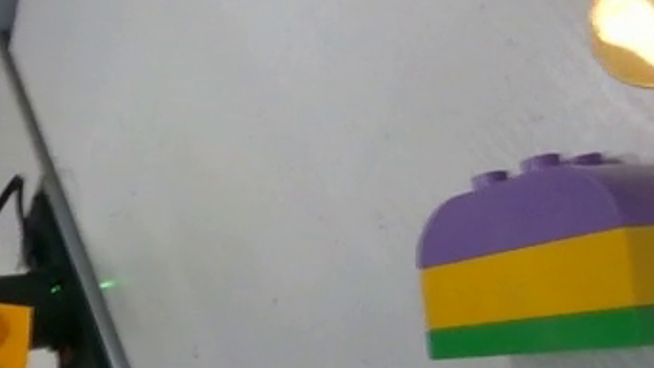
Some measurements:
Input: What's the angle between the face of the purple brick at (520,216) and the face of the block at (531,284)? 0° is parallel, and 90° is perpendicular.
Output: 3 degrees
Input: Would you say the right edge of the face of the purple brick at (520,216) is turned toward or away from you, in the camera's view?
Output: Toward me
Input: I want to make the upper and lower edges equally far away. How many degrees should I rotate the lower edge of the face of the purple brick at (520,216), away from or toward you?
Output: Turn it 2 degrees away from me
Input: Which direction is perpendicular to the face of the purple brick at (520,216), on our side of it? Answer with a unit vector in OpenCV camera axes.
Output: x=-0.78, y=-0.04, z=-0.63
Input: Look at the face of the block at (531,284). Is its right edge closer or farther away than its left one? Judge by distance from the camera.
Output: Closer
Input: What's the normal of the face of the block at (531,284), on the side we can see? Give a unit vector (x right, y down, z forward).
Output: x=-0.77, y=0.01, z=-0.63
